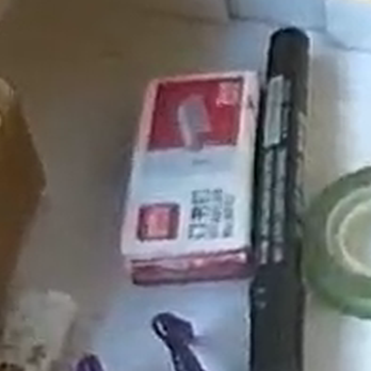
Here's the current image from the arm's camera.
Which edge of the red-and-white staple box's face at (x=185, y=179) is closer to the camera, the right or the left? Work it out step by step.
Normal (right, down, forward): x=-0.19, y=-0.64, z=-0.75
Result: Right.
